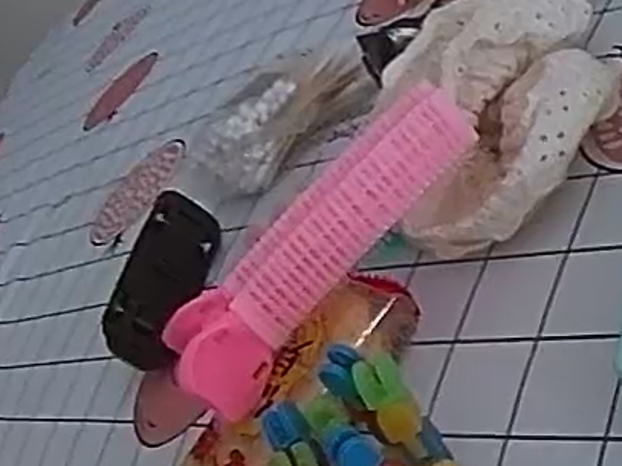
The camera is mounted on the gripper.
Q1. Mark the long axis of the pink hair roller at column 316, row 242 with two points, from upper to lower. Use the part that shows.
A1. column 456, row 102 and column 188, row 393

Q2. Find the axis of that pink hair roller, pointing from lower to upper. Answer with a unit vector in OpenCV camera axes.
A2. [0.71, -0.70, -0.04]

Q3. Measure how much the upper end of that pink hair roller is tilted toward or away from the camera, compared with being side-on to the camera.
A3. Toward by 2 degrees.

